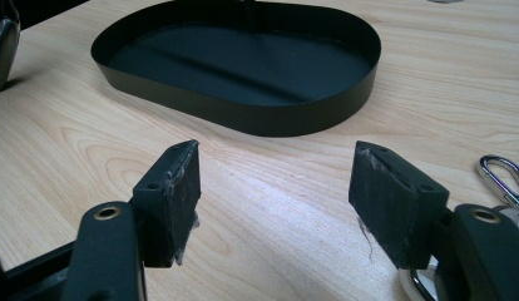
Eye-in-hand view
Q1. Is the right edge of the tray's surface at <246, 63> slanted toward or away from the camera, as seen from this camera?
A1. toward

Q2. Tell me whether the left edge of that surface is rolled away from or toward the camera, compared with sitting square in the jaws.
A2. away

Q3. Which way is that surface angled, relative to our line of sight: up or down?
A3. up

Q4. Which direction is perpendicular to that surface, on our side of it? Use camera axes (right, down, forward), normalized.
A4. (-0.12, -0.64, -0.76)

